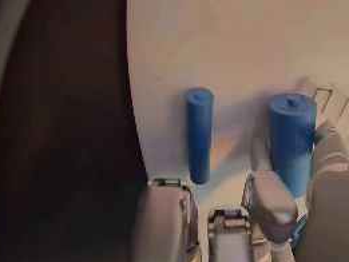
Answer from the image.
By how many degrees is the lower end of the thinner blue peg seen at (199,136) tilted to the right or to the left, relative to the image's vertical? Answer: 0°
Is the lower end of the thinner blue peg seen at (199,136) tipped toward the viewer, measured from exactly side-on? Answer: no
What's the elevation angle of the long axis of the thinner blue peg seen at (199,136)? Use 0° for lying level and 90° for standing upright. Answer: 0°
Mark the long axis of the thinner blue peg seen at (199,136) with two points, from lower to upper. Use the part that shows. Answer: (199,184) and (200,87)
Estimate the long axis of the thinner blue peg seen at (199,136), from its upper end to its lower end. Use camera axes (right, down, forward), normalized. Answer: x=0.08, y=0.82, z=0.57
